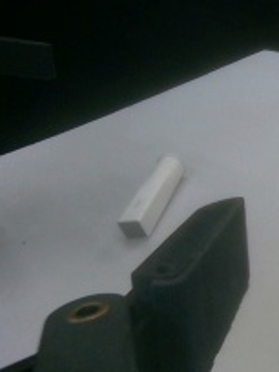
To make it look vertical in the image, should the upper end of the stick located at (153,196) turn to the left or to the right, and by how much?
turn it 33° left
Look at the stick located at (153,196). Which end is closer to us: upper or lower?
lower
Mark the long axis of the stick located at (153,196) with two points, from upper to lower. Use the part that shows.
(177,158) and (127,236)
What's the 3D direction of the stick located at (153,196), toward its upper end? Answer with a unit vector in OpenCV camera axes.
(0.39, -0.62, 0.68)
